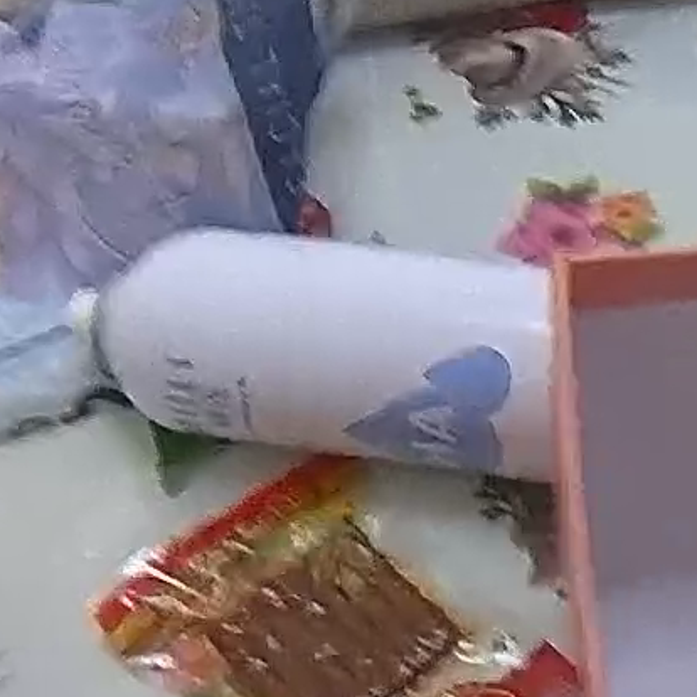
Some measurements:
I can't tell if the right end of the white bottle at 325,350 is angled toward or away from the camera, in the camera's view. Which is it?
Toward
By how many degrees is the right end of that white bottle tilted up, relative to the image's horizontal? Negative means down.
-9
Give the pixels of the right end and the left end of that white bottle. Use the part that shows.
571,392 and 84,313
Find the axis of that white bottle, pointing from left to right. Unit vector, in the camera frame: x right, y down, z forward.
x=0.92, y=0.16, z=-0.35
